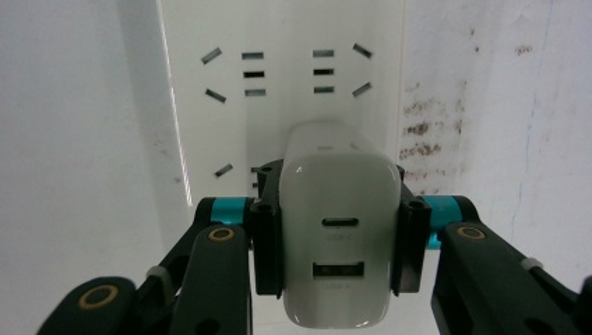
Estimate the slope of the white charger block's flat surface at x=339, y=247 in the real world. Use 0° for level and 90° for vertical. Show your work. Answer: Normal (right, down, forward): [0.03, 0.26, -0.96]
Up: [0.09, 0.28, -0.96]
Result: 3 deg
